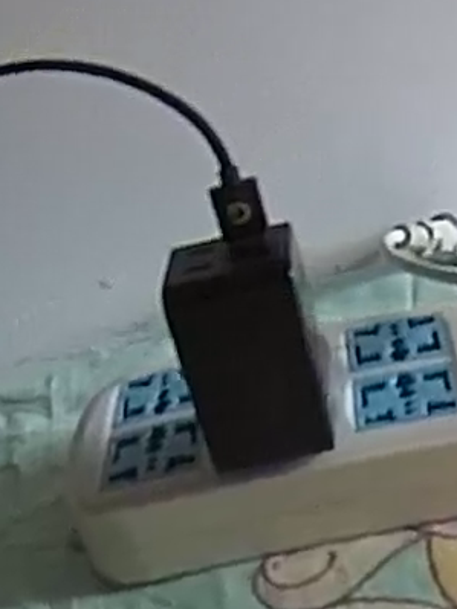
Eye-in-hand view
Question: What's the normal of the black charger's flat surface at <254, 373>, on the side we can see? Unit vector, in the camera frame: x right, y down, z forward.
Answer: (-0.01, 0.44, -0.90)

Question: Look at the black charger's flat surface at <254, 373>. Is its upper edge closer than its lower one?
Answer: yes

